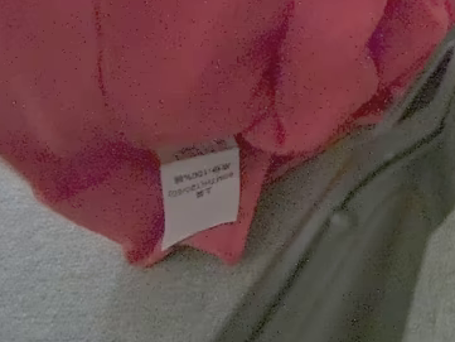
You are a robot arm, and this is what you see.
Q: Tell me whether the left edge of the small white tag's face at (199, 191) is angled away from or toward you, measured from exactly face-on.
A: Away.
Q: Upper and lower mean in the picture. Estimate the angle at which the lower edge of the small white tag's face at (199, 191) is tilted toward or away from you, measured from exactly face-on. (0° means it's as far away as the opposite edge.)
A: Away by 4°.
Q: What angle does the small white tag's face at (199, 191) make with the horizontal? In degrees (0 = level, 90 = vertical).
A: 52°.
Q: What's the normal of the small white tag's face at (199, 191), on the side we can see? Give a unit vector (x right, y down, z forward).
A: x=-0.14, y=0.04, z=-0.99
